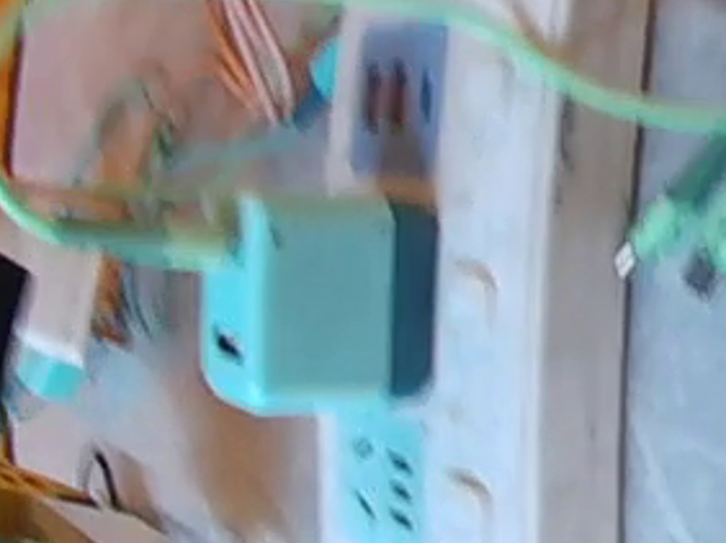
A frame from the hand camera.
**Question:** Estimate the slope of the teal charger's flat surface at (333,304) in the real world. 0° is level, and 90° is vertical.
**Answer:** 87°

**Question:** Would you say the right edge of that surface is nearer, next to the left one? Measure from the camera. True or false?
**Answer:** false

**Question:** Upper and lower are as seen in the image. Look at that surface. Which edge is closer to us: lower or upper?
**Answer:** upper

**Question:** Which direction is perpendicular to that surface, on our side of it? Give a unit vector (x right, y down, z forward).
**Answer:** x=0.52, y=0.10, z=-0.85

